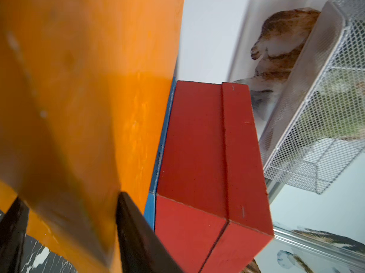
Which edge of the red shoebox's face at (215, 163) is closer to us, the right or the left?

left

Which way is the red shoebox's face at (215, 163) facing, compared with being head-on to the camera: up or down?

up

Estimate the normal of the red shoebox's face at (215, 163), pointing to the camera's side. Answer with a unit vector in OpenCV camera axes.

[0.07, -0.64, -0.76]

